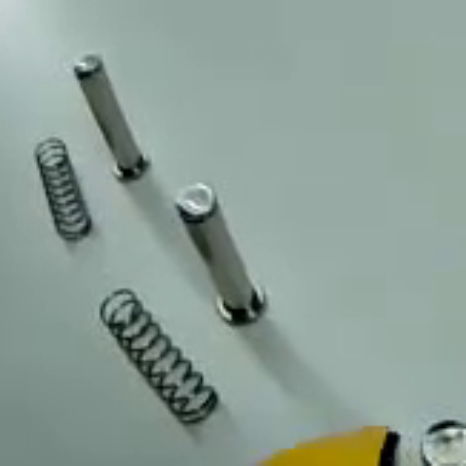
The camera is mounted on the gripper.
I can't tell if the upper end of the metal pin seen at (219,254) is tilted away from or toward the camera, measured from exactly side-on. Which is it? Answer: Toward.
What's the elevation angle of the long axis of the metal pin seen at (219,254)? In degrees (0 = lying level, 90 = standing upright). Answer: 89°.
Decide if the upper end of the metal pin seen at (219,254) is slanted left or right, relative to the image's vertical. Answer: Left.
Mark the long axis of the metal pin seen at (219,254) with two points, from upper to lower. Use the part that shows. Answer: (191,186) and (250,321)
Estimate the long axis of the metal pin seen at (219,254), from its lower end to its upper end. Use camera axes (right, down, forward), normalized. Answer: (-0.22, -0.59, -0.78)
